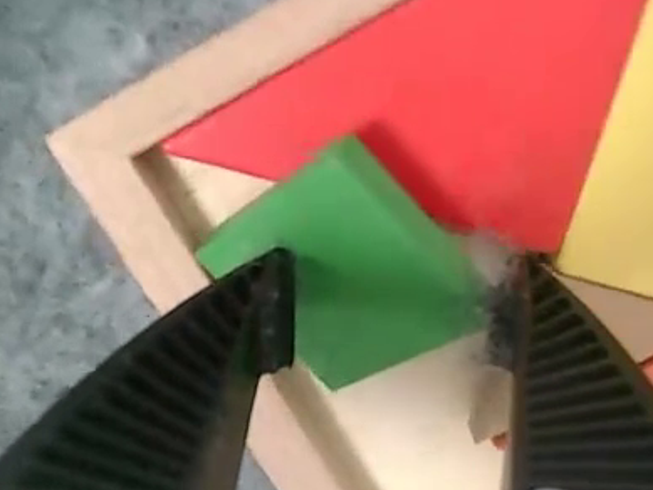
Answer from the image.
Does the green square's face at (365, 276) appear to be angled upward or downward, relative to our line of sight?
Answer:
Down
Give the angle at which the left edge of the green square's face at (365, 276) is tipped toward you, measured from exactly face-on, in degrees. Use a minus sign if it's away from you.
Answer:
-9
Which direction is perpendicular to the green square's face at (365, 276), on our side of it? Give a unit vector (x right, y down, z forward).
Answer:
x=-0.17, y=0.49, z=-0.85
